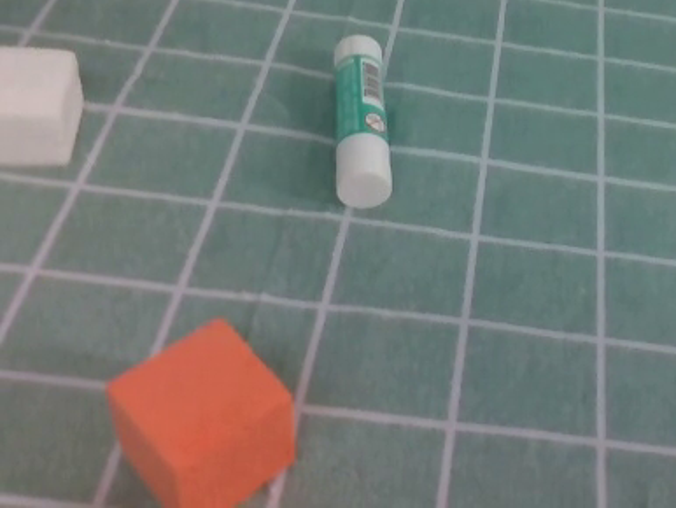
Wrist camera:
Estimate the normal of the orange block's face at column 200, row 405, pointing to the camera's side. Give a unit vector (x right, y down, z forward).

x=0.04, y=-0.62, z=-0.78

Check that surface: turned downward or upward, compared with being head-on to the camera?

up

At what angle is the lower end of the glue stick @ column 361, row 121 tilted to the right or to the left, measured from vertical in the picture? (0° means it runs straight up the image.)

2° right

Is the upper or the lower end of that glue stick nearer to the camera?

lower

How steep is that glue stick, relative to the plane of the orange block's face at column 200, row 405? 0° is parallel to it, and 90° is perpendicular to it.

2°

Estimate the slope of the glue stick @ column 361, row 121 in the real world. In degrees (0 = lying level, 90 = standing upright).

0°

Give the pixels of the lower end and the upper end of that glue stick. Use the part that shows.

column 364, row 207 and column 357, row 35

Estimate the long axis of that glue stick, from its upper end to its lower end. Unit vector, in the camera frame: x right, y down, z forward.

x=0.02, y=0.76, z=-0.65

